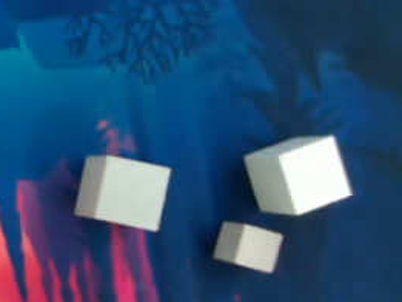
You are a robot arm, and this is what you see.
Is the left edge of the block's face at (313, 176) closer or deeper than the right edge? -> Closer.
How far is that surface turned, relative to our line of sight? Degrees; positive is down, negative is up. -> -1
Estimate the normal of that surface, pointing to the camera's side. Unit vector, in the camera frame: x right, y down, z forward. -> [0.45, -0.05, -0.89]
